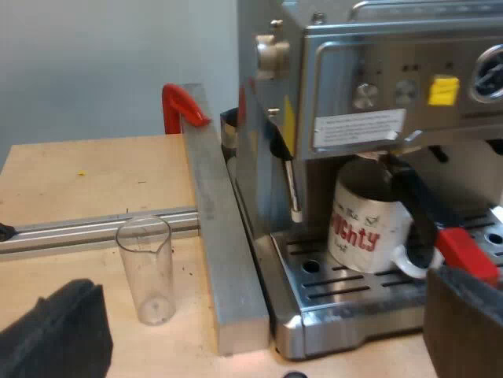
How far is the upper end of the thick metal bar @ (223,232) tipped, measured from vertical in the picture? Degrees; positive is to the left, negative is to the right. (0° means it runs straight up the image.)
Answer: 13
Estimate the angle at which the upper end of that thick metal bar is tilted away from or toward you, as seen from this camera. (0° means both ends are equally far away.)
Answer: Away by 52°.
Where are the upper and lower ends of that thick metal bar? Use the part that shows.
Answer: (197,116) and (250,351)
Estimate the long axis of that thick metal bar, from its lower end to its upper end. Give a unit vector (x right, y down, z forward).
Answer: [-0.19, -0.58, 0.79]
